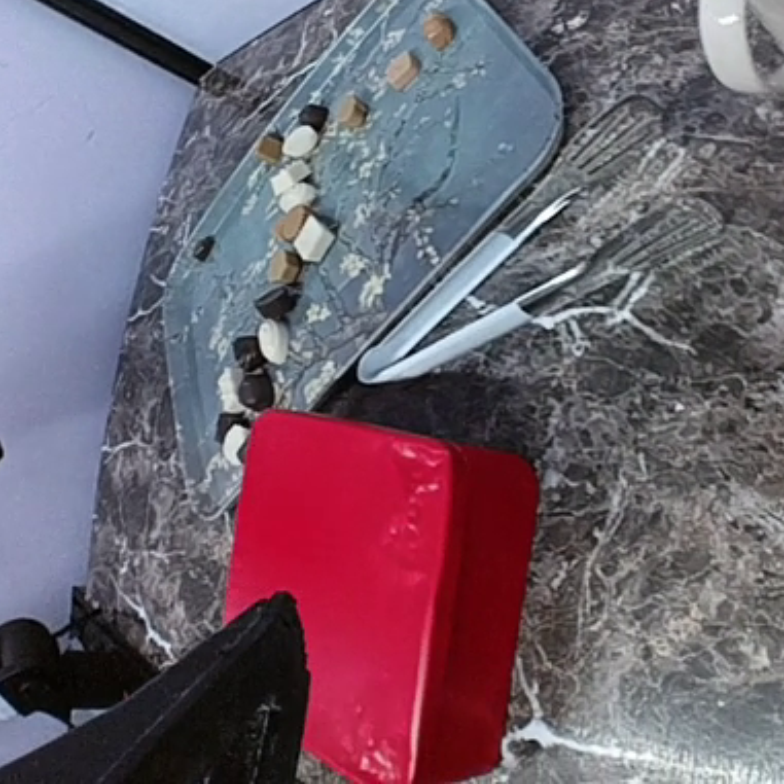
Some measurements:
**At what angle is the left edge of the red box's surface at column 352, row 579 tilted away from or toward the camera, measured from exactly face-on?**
away by 51°

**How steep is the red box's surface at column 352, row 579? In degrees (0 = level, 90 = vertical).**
1°

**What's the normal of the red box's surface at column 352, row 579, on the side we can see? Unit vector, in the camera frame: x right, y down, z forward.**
[-0.74, -0.20, -0.65]

